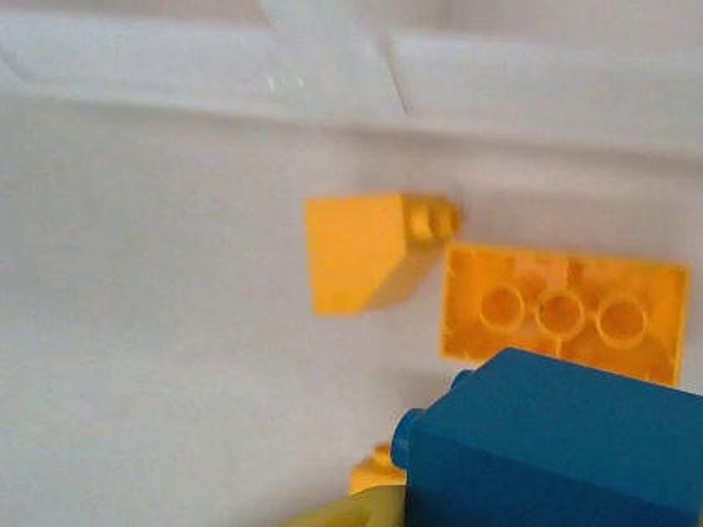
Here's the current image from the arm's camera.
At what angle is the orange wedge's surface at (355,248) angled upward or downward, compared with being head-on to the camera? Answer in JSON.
{"direction": "down", "degrees": 4}
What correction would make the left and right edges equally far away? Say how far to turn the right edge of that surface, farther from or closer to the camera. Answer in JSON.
{"turn": "farther", "degrees": 29}
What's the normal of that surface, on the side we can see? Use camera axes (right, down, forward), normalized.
(-0.49, 0.08, -0.87)
